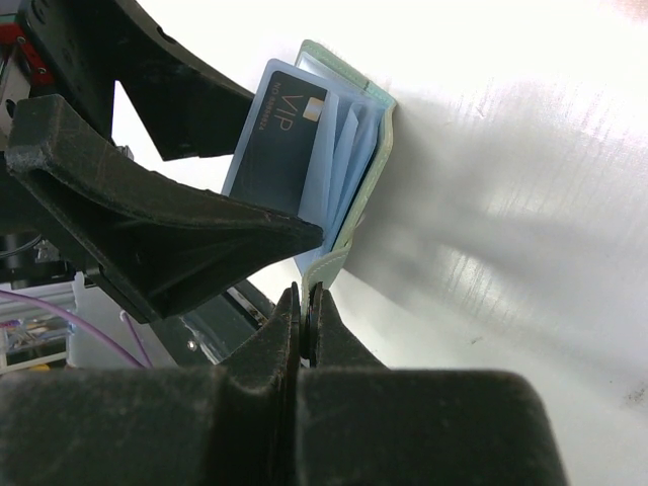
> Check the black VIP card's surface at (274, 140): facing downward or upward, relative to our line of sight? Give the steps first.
Normal (right, down, forward): [0.27, 0.51, -0.82]
Result: downward
